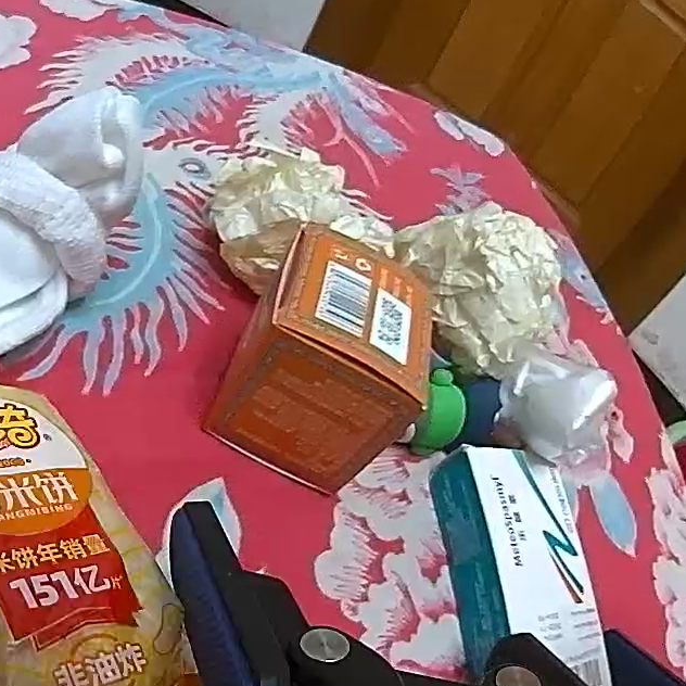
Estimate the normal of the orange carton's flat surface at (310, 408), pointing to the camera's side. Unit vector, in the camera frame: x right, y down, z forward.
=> x=-0.14, y=0.66, z=-0.74
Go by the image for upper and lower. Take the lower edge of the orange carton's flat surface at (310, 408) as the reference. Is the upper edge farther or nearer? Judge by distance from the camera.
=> nearer
